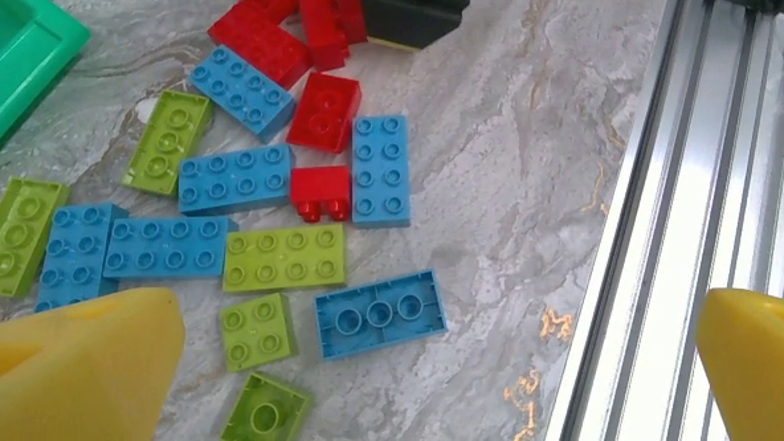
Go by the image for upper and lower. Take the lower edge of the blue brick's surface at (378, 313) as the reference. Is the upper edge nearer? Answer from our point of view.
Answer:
no
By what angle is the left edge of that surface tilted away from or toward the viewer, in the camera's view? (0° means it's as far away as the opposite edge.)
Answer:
7 deg away
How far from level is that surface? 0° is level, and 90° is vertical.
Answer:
6 deg
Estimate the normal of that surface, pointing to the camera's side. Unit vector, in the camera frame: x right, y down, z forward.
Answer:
(-0.10, -0.32, -0.94)
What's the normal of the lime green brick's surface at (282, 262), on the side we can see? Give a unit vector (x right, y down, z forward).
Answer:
(-0.07, -0.24, -0.97)
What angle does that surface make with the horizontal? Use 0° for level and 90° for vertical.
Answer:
0 deg
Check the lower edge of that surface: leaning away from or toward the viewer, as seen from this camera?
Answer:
toward
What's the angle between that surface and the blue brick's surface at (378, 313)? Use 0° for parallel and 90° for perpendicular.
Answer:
5 deg
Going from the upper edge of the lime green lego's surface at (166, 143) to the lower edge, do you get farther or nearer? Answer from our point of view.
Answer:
nearer
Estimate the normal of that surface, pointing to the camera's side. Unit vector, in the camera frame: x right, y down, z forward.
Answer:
(-0.04, -0.23, -0.97)
